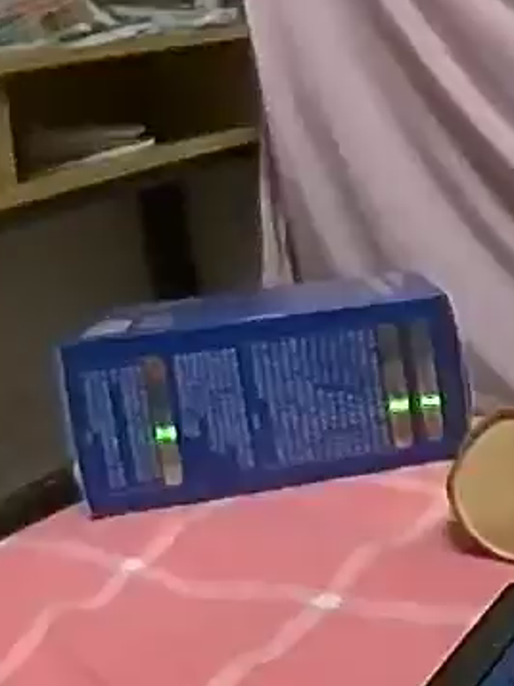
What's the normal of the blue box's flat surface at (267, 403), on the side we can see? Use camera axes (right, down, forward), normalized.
(-0.03, 0.10, -0.99)
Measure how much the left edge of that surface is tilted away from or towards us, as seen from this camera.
1 degree away
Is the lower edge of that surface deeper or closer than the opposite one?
deeper
